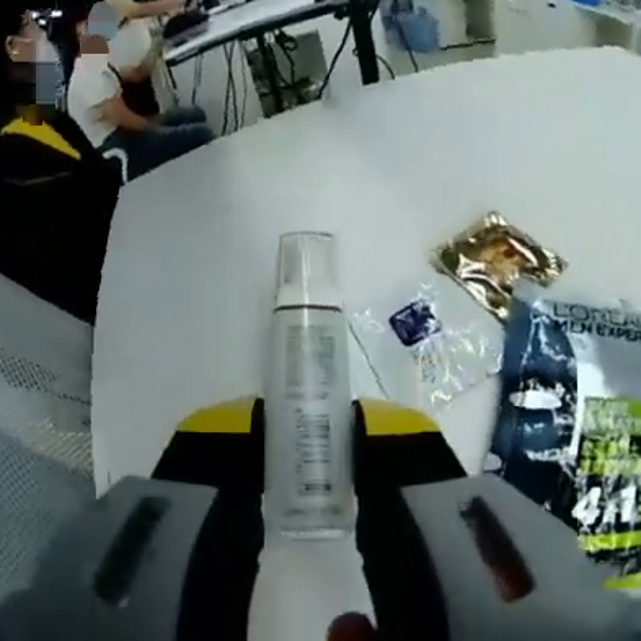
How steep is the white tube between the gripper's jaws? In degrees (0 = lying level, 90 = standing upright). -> 5 degrees
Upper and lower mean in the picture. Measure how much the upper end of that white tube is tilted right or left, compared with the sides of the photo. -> 0 degrees
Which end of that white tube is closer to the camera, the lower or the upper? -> Lower
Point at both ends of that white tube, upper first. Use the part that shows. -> [308, 233] and [309, 537]
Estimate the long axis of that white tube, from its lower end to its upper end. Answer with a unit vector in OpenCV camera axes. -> (-0.02, -0.87, 0.49)
